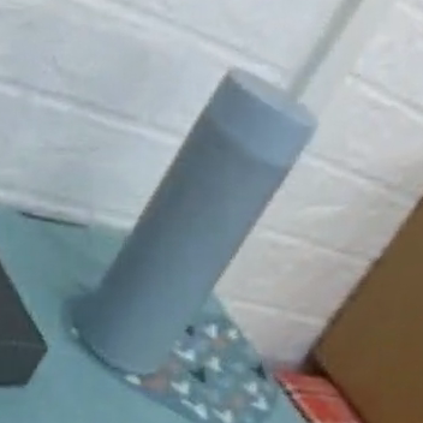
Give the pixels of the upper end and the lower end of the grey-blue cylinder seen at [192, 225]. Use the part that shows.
[274, 87] and [110, 364]

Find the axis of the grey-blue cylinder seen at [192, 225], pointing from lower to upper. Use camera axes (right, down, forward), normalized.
[0.49, -0.81, -0.32]

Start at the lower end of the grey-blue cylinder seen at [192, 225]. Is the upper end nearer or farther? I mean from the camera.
Nearer

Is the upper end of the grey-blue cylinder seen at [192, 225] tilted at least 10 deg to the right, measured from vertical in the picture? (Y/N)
Y

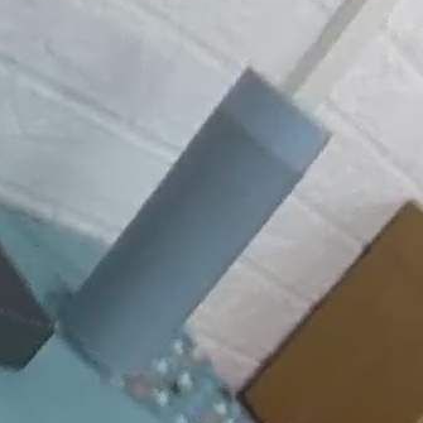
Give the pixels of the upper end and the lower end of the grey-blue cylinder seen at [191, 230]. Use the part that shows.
[290, 100] and [89, 359]

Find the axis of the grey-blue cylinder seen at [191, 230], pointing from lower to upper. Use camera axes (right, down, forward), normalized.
[0.62, -0.77, -0.18]

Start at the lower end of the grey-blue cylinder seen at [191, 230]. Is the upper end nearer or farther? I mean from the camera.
Nearer

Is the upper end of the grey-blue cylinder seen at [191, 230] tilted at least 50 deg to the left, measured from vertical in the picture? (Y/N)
N

